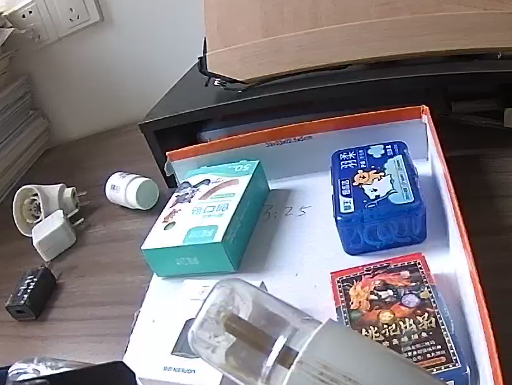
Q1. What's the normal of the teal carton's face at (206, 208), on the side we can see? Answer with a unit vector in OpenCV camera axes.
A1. (-0.31, -0.79, -0.53)

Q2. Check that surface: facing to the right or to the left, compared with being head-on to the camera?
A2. left

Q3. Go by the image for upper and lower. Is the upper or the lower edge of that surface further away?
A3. the upper edge

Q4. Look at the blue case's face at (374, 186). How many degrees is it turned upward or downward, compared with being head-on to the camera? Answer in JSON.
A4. {"direction": "up", "degrees": 54}

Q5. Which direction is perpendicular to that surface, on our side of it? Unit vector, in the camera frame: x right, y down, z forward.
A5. (-0.29, -0.79, -0.53)

